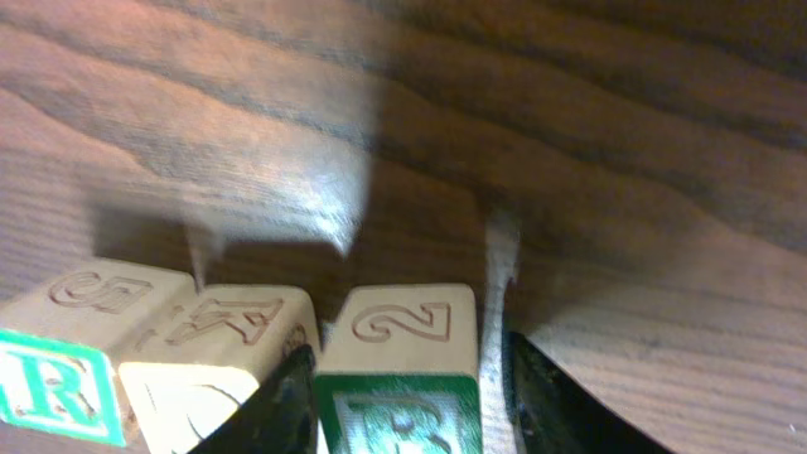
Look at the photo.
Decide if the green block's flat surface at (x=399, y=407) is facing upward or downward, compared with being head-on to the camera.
downward
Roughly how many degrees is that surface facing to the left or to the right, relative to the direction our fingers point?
to the left by 6°
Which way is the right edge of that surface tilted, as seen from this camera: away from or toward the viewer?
toward the viewer
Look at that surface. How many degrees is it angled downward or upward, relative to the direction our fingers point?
upward by 7°
